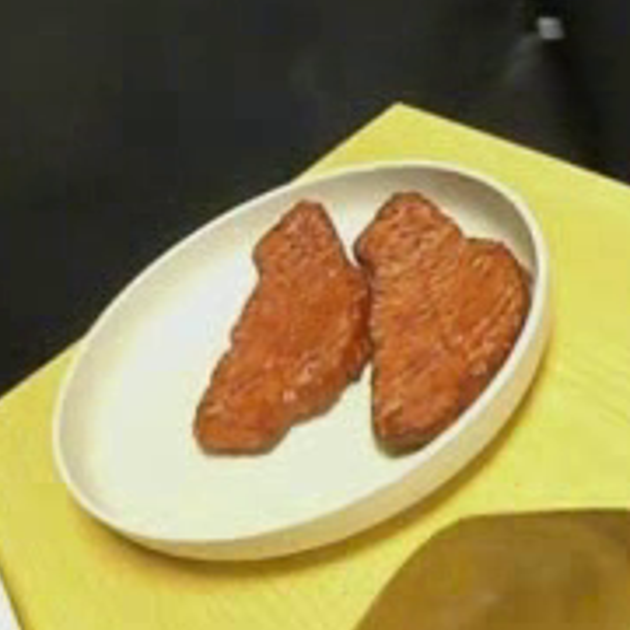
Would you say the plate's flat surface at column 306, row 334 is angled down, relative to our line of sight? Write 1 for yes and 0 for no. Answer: 0
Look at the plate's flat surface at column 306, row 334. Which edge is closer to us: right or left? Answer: The right edge.
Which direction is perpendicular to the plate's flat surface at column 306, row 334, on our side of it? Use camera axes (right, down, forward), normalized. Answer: [-0.51, -0.65, -0.56]
